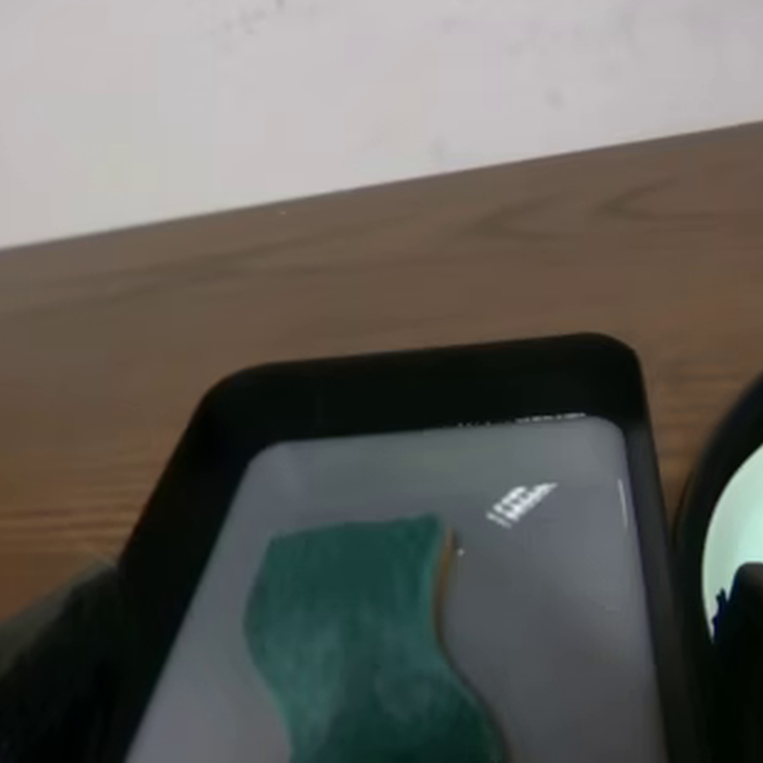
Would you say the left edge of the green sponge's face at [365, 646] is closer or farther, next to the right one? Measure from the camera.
Farther.
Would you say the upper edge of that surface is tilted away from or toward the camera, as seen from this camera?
Away.
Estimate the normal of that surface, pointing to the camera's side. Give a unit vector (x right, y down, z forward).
(-0.15, -0.78, -0.61)
